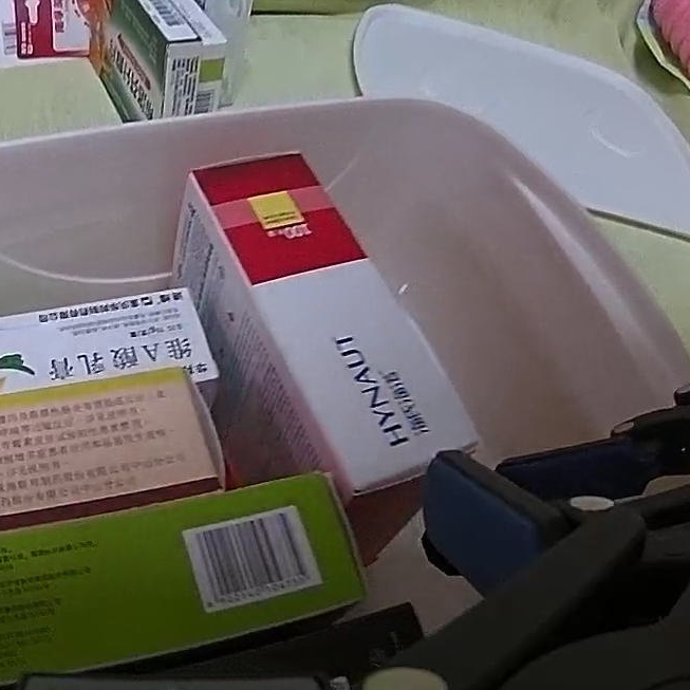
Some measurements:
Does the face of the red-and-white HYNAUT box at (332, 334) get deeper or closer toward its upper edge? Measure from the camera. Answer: deeper
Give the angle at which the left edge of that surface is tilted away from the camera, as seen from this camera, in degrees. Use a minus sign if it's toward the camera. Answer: -18
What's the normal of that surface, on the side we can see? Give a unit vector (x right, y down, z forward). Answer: x=0.26, y=-0.56, z=-0.79
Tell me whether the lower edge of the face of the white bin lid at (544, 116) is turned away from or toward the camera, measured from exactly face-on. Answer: toward
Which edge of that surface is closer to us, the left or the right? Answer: left
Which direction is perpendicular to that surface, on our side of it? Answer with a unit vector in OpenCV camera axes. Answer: x=0.27, y=-0.61, z=-0.75
